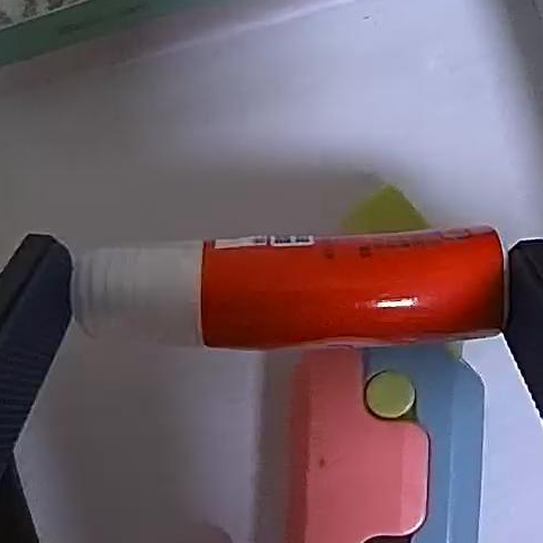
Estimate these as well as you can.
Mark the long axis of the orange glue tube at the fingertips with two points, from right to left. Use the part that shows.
<505, 279> and <72, 293>

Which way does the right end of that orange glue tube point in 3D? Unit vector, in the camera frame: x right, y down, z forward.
x=0.99, y=-0.03, z=-0.10

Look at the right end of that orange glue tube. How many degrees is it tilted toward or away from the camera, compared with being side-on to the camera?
toward by 5°

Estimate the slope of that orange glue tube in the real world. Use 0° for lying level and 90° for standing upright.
10°

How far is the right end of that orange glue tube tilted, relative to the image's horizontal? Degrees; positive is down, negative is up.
-2

